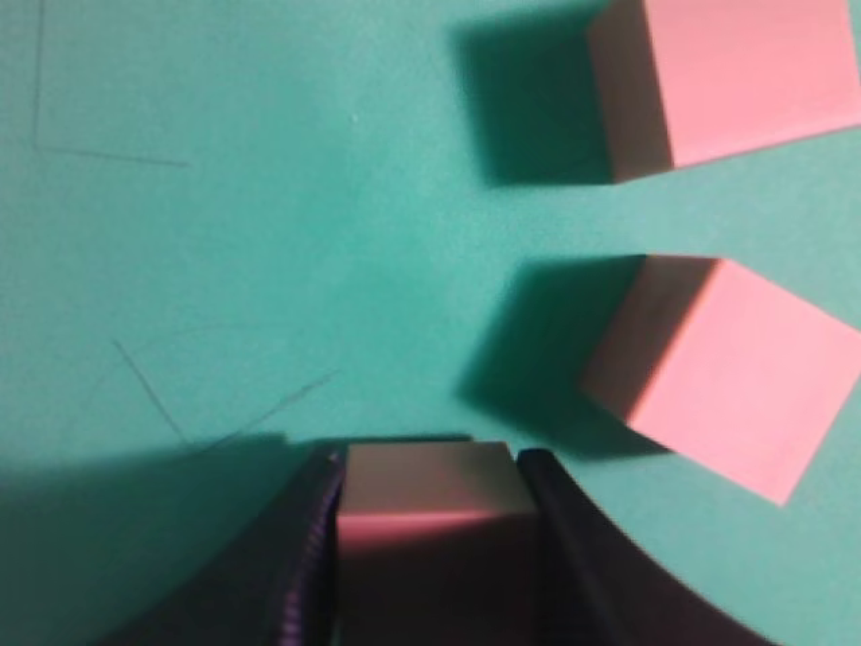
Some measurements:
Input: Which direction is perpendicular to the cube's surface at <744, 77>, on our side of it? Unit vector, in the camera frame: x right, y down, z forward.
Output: x=0.03, y=0.12, z=-0.99
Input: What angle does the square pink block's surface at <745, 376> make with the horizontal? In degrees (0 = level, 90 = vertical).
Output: 1 deg
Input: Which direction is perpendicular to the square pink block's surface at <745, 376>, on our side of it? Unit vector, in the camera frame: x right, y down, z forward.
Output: x=0.03, y=0.12, z=-0.99
